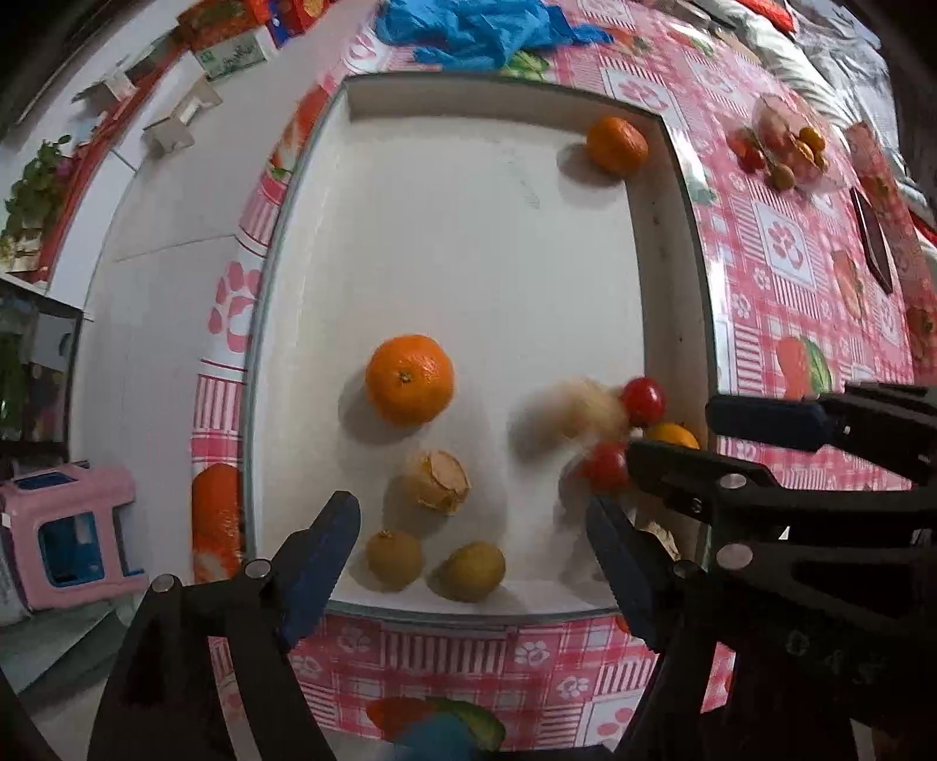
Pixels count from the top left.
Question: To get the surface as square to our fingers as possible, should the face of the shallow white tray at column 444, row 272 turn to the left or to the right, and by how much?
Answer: turn it 2° left

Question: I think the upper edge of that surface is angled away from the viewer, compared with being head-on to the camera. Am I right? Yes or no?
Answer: yes

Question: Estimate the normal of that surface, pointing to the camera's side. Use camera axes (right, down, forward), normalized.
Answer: (0.04, -0.13, -0.99)

